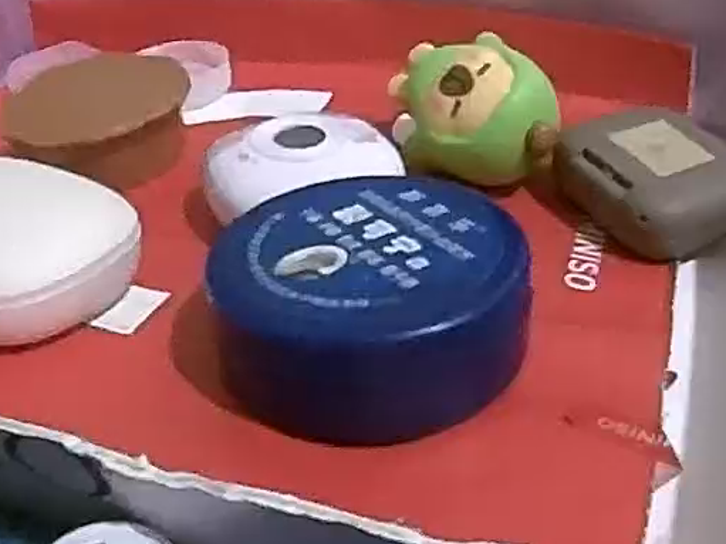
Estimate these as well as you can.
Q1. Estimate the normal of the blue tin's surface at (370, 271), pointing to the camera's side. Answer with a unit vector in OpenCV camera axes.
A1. [-0.09, -0.84, -0.54]

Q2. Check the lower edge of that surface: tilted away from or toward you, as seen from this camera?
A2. toward me

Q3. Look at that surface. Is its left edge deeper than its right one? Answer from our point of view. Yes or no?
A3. yes

